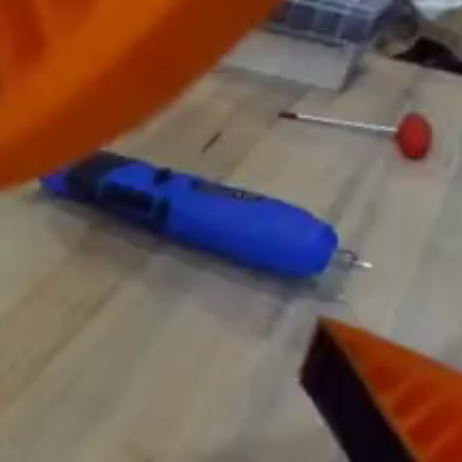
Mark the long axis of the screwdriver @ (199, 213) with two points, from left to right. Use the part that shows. (47, 163) and (368, 268)
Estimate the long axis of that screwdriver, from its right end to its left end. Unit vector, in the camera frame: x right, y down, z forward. (-0.92, -0.34, 0.19)
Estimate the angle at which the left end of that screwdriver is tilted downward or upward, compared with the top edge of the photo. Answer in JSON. {"direction": "up", "degrees": 18}
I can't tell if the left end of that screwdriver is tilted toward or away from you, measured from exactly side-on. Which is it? Away
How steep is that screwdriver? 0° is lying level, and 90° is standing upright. 1 degree
